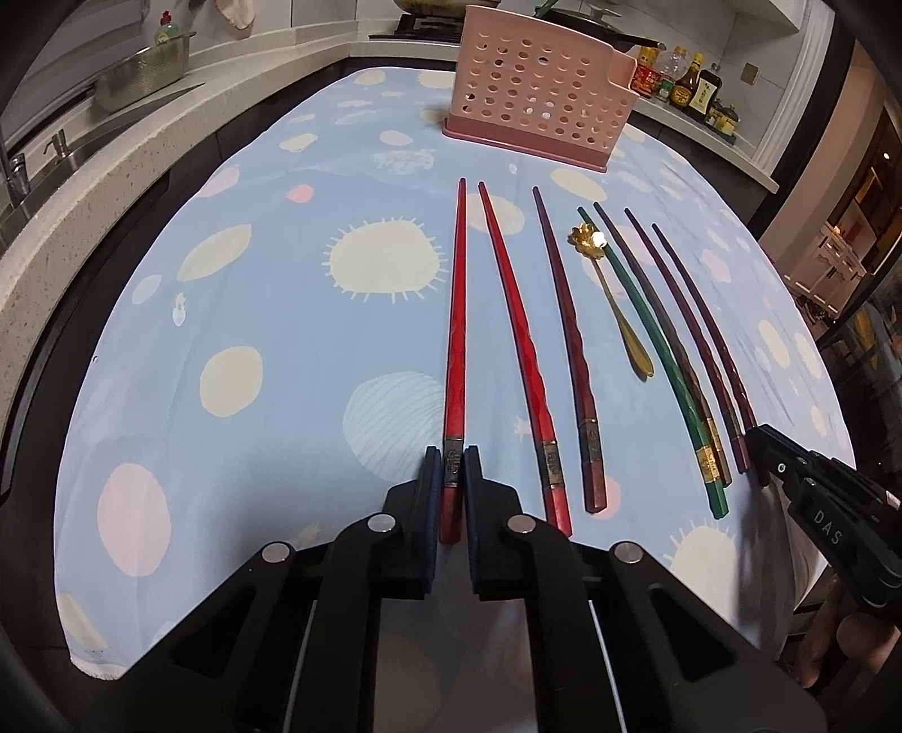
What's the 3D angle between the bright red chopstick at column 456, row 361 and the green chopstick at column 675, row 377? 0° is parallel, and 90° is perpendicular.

11 degrees.

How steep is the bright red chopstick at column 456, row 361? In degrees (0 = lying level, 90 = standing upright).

1 degree.

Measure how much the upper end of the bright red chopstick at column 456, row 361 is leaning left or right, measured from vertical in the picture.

Right by 2 degrees.

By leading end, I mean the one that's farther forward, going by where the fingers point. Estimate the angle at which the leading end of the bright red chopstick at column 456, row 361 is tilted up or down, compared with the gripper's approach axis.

Up by 42 degrees.

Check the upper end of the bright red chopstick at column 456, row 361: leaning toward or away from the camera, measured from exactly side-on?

Away.

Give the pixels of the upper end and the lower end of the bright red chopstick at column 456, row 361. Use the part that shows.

column 462, row 178 and column 449, row 544

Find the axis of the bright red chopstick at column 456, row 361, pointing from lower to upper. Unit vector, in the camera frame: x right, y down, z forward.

x=0.04, y=-0.84, z=0.54

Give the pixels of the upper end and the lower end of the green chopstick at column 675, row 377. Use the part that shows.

column 604, row 246 and column 722, row 517

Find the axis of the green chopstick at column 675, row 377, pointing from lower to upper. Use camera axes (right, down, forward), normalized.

x=-0.15, y=-0.85, z=0.51

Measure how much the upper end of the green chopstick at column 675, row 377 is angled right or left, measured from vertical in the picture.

Left by 23 degrees.

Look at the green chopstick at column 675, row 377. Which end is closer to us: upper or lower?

Lower.

